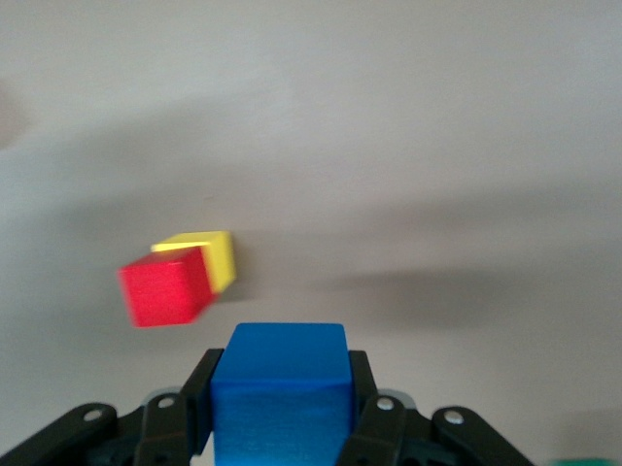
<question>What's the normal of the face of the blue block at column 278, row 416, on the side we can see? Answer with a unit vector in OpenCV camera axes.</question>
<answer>[0.00, 0.21, -0.98]</answer>
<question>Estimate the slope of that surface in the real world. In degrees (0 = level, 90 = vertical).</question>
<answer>9 deg</answer>
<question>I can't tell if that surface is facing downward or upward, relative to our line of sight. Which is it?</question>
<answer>downward</answer>
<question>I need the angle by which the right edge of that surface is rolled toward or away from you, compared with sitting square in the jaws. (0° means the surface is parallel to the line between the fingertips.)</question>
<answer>0 deg</answer>
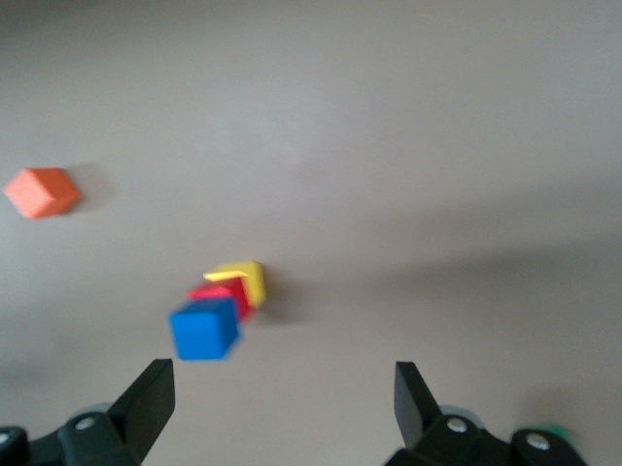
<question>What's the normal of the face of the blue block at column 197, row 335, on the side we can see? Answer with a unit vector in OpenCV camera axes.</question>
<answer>[-0.19, 0.17, -0.97]</answer>
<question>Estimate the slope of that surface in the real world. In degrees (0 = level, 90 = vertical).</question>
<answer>1 deg</answer>
